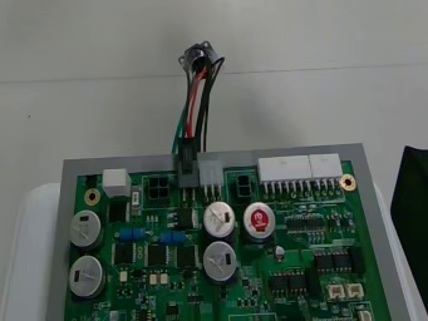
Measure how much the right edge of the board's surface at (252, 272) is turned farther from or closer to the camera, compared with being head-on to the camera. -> farther by 3 deg
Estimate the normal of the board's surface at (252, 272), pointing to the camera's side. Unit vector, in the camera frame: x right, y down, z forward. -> x=0.00, y=-0.25, z=-0.97
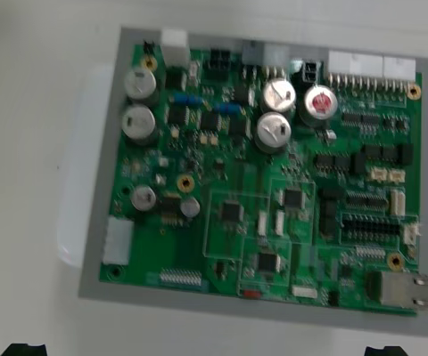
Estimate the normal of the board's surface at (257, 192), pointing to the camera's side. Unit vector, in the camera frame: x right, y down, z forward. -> x=-0.01, y=-0.15, z=-0.99
